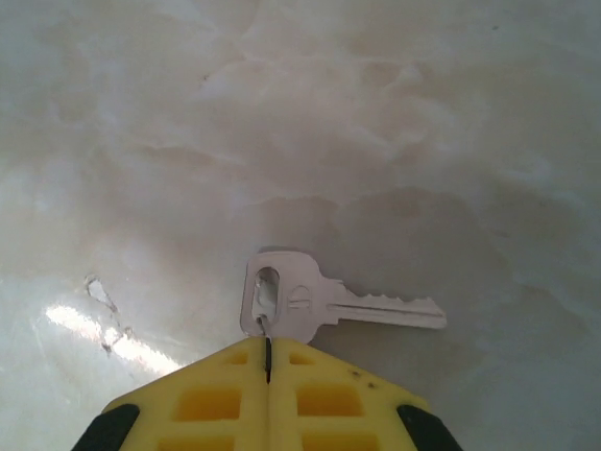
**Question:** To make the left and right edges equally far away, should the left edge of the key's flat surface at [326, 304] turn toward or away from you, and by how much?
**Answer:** turn it away from me by 5 degrees

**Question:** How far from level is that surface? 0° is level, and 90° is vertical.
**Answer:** 8 degrees

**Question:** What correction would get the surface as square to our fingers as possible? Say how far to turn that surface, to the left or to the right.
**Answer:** turn it right by 4 degrees

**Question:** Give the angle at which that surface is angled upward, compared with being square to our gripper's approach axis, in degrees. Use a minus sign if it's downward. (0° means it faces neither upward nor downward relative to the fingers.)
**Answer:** 32

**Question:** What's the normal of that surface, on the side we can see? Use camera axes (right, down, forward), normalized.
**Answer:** (0.02, -0.06, -1.00)

